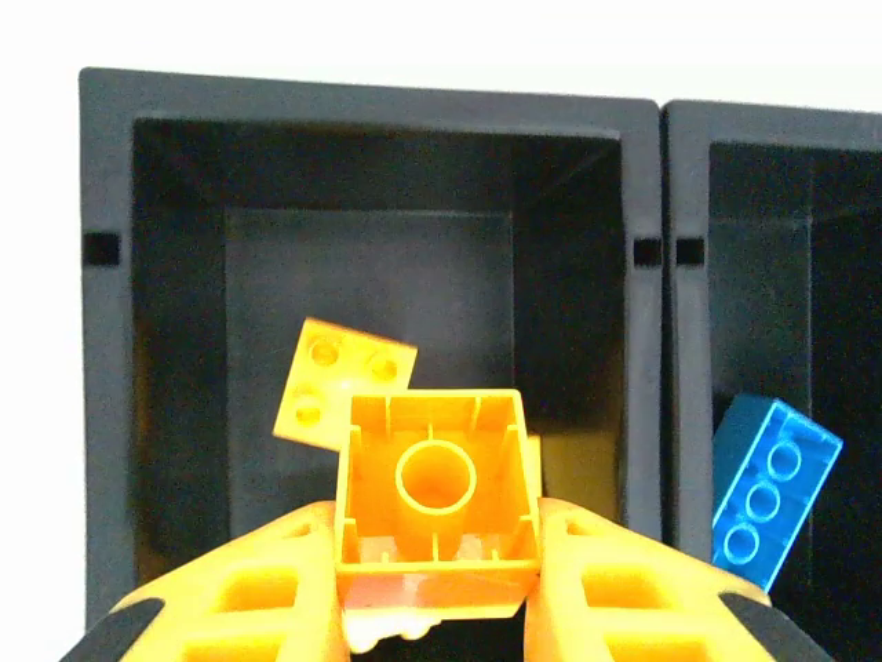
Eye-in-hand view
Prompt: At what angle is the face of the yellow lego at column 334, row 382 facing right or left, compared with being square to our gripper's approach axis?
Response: Right by 12°.

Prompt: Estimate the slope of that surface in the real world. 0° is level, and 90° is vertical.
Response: 2°.

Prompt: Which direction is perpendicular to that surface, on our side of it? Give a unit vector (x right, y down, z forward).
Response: [0.19, -0.01, -0.98]

